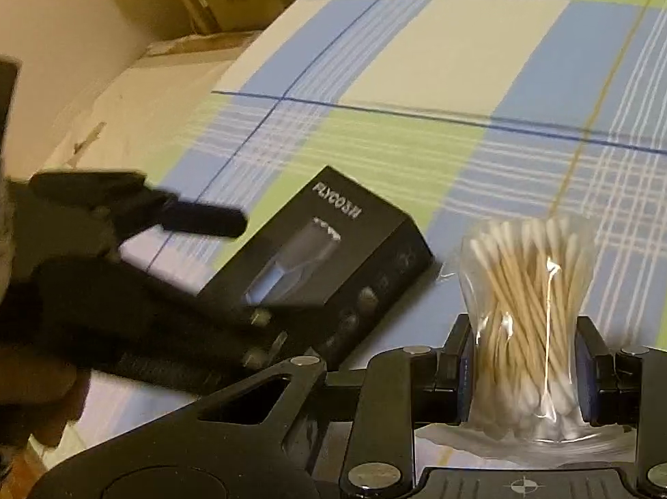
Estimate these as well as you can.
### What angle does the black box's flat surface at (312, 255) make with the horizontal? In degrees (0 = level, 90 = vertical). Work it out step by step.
Normal (right, down, forward): [-0.44, -0.55, -0.71]
Up: [-0.45, -0.54, -0.71]
Result: 1°.

